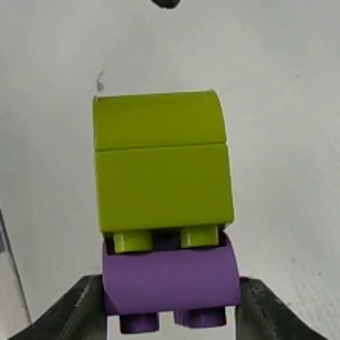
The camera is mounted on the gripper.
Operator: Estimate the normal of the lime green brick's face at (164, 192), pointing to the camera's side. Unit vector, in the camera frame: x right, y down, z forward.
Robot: [0.05, -0.21, -0.98]
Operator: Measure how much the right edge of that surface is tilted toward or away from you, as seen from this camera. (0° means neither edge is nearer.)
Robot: away by 2°
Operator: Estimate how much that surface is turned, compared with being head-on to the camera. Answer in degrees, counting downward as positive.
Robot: -10
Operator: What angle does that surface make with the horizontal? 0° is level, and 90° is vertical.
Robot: 40°
